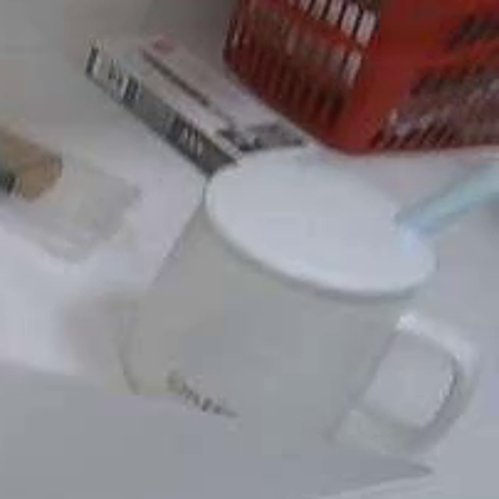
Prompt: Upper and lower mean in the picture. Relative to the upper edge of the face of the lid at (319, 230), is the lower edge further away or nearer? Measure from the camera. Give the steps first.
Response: Normal (right, down, forward): x=0.33, y=-0.78, z=-0.53
Result: nearer

